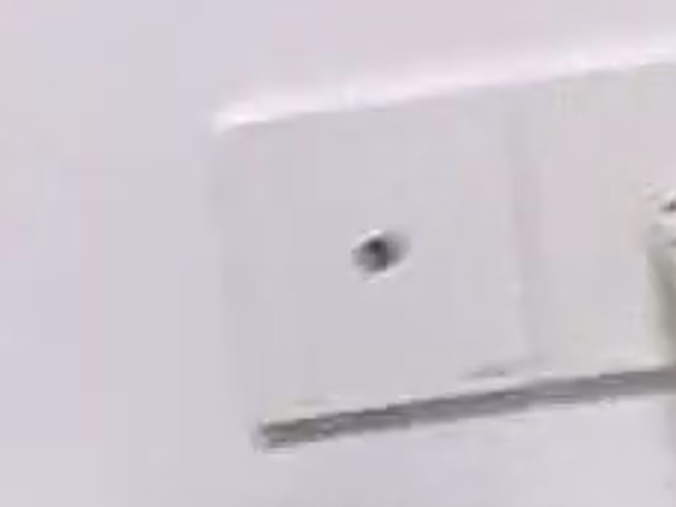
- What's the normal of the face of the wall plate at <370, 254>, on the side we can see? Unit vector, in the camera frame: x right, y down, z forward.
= (-0.16, 0.07, -0.99)
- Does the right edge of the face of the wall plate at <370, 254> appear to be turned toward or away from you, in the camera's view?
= Toward
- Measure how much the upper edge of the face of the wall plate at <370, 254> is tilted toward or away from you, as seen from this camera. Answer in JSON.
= {"direction": "toward", "degrees": 4}
